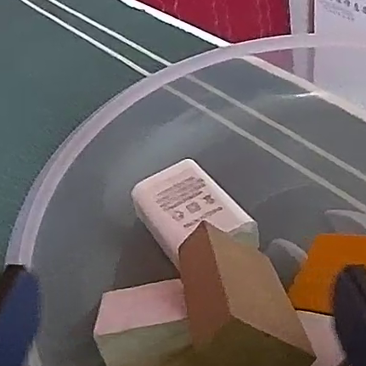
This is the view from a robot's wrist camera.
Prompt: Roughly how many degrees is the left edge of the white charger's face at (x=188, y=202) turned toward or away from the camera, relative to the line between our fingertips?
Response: Away by 7°.

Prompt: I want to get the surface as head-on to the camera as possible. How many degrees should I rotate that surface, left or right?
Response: Turn it right by 9°.

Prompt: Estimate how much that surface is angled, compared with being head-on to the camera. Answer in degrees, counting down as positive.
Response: -43

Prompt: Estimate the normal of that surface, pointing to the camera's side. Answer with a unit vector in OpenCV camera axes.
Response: [-0.12, -0.70, -0.70]

